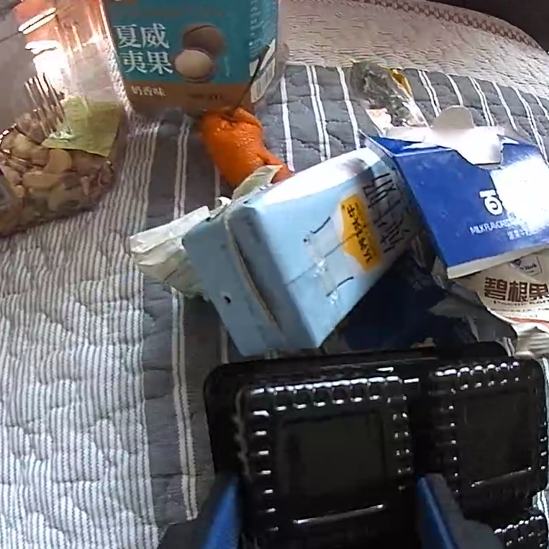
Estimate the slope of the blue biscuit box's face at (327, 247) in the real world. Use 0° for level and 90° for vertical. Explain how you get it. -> Normal (right, down, forward): [0.65, -0.16, -0.74]
Up: [0.04, -0.49, -0.87]
Result: 41°
